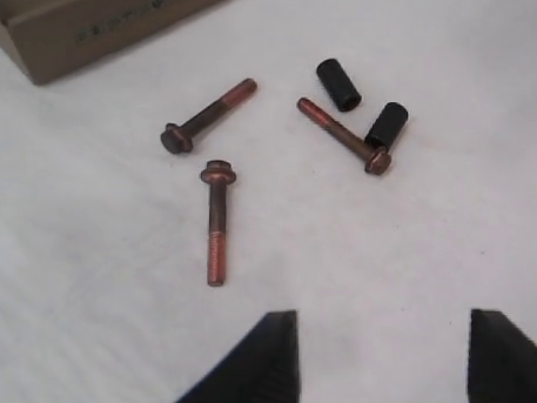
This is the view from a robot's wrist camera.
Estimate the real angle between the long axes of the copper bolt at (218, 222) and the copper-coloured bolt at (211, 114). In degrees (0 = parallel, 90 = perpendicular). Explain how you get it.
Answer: Ends: lower (216, 286); upper (219, 160)
Axis, upper to lower (right, down, forward): x=0.02, y=0.89, z=-0.45
Other ends: right (255, 82); left (165, 147)
Other axis, left to right: x=0.63, y=-0.60, z=0.49
Result: 42°.
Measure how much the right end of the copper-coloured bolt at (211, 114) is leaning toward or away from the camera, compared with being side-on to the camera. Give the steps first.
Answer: Ends: right (255, 82); left (165, 147)
Axis, left to right (right, down, forward): x=0.63, y=-0.60, z=0.49
Result: 31° away.
